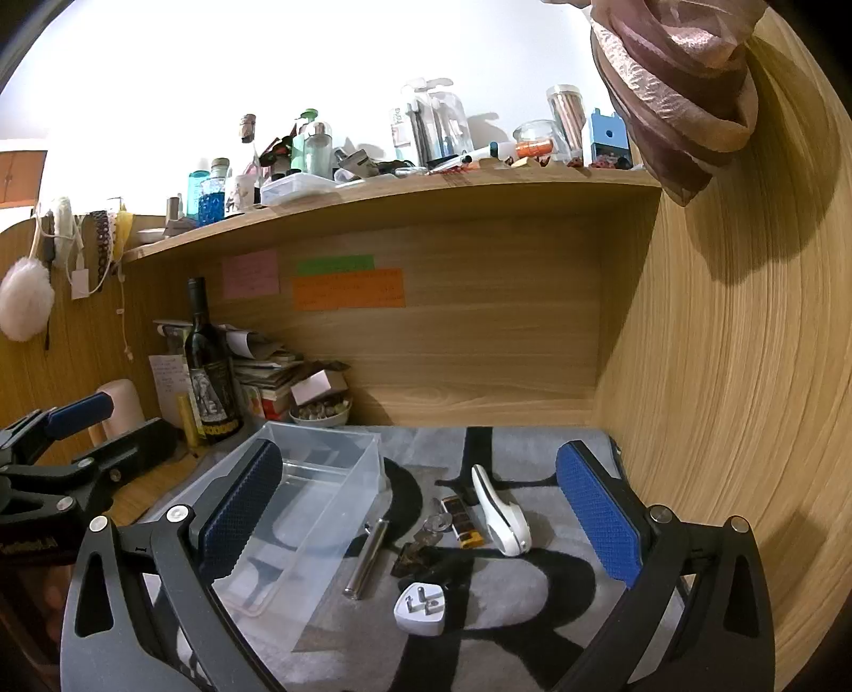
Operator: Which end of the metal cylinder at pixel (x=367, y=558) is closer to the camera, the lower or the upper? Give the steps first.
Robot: Ends: upper (x=383, y=519); lower (x=350, y=598)
Axis, lower to upper (right, down, forward): [0.16, -0.24, 0.96]
Result: Lower.
